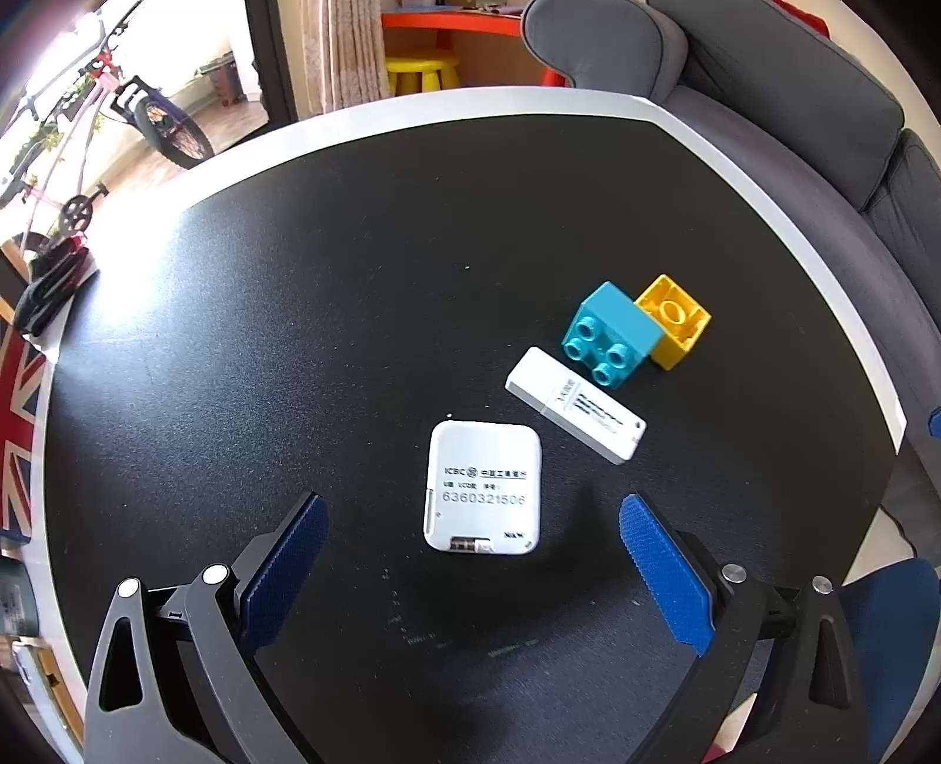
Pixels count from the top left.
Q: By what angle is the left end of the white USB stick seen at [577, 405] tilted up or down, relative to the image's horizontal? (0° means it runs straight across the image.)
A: up by 37°
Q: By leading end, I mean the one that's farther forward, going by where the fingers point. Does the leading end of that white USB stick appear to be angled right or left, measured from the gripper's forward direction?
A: left
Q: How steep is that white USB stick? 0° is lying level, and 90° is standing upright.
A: 1°
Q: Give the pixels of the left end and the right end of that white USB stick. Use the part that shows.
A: [517, 362] and [635, 450]
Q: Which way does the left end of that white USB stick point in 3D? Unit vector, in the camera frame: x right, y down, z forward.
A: [-0.79, -0.58, 0.22]
